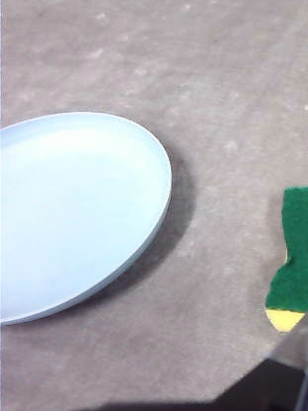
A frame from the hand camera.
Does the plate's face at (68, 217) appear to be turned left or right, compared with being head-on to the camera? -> left
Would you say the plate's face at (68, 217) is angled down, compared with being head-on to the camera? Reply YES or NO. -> NO
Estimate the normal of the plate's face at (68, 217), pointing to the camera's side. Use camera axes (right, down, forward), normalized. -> x=-0.30, y=-0.63, z=-0.72
